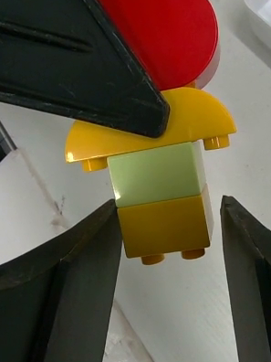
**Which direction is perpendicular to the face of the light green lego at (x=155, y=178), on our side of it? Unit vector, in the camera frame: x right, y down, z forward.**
(-0.27, 0.18, -0.95)

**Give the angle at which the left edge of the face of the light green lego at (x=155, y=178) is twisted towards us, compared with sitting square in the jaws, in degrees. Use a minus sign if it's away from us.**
-8

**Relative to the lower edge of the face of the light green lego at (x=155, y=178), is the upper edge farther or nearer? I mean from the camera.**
nearer

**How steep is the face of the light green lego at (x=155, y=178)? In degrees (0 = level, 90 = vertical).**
19°

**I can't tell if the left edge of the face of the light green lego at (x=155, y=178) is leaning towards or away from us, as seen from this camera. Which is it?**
away from us

